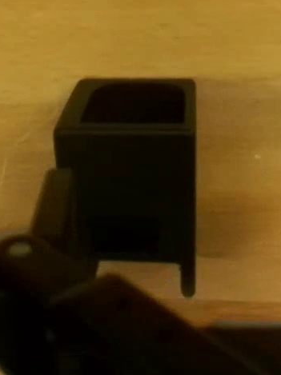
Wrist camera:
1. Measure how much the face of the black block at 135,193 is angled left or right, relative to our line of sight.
Left by 6 degrees.
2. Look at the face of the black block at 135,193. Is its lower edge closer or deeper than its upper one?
Deeper.
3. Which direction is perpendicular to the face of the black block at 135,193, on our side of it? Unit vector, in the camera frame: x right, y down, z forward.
x=-0.08, y=0.53, z=-0.84
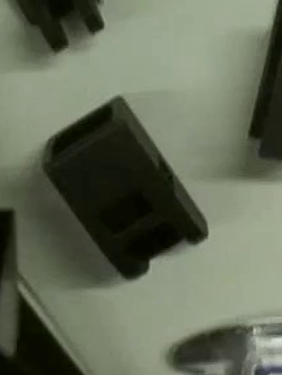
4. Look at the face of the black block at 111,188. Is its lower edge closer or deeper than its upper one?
Deeper.
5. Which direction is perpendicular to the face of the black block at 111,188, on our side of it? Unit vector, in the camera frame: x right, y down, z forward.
x=0.06, y=0.31, z=-0.95
